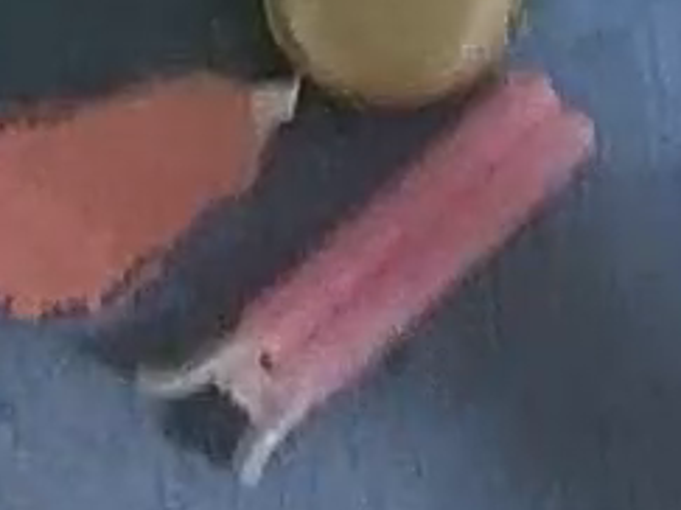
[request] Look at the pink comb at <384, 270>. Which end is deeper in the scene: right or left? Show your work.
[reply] Ends: right <563, 94>; left <197, 434>
Axis, left to right (right, down, forward): [0.69, -0.71, 0.14]
Result: right
